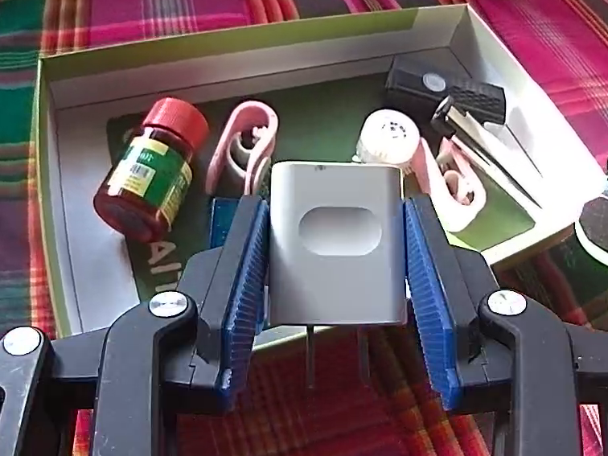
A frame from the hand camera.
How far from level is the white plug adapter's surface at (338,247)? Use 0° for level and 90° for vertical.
16°.
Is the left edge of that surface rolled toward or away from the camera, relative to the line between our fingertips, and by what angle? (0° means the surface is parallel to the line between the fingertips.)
Toward by 3°.
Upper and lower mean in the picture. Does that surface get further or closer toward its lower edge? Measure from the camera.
Closer.
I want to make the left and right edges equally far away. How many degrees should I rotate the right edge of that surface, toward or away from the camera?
Turn it toward the camera by 5°.
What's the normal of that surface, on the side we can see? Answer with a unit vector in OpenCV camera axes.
[0.02, -0.25, -0.97]
